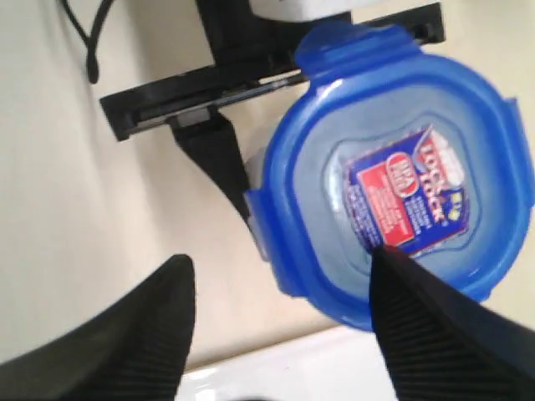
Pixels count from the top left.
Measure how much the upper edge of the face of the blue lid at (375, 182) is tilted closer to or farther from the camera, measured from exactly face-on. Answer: Closer by 4°.
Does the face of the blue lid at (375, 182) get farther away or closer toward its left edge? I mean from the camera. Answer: Closer.
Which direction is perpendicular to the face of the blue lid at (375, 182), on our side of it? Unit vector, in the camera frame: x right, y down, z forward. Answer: (0.25, 0.10, -0.96)
